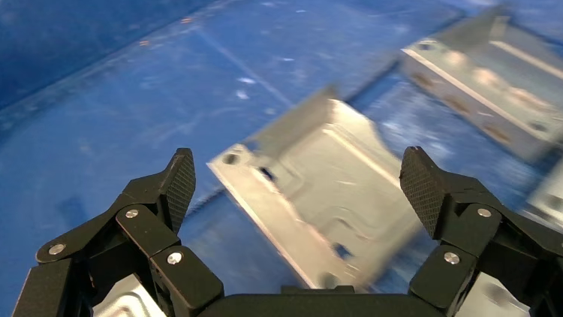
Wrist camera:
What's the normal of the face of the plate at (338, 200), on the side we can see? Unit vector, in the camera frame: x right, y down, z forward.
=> (-0.12, -0.57, -0.82)
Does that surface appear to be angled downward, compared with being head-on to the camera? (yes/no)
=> no
